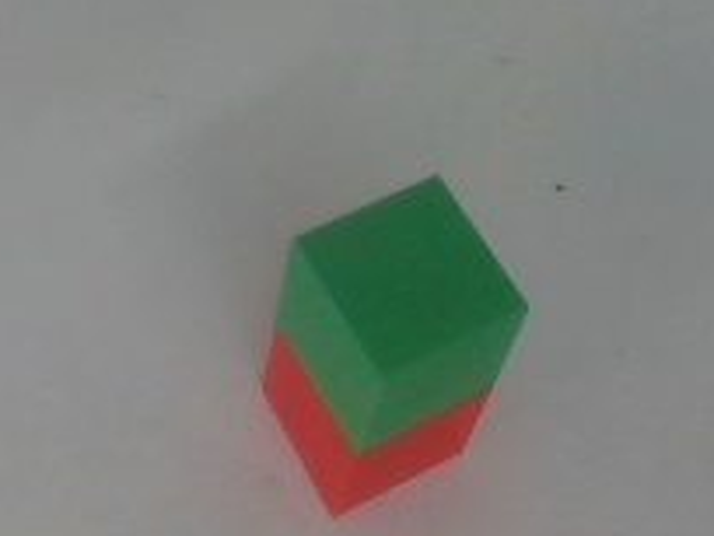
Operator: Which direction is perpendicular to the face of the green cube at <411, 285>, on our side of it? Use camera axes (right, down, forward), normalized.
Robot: (0.09, -0.41, -0.91)
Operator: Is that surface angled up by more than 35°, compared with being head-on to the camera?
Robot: No
